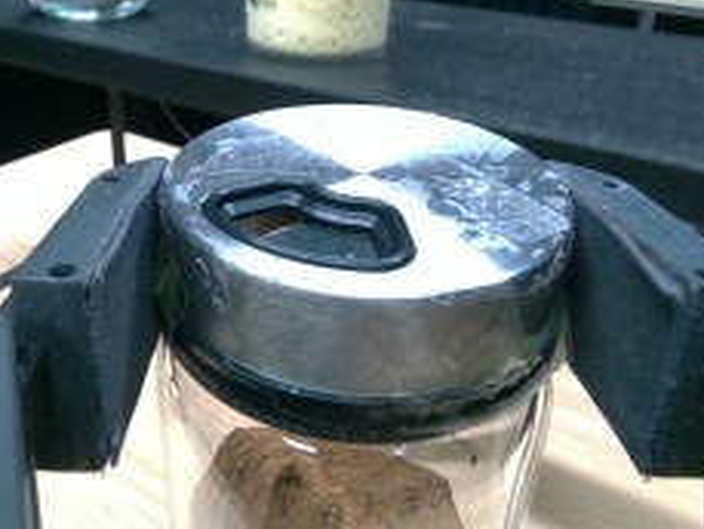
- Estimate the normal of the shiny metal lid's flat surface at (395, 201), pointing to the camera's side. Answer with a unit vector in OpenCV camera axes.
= [0.07, -0.82, -0.57]
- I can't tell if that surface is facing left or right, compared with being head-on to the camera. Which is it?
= right
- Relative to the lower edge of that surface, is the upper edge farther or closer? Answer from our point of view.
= farther
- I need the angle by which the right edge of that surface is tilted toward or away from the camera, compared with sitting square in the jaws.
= away from the camera by 1 deg
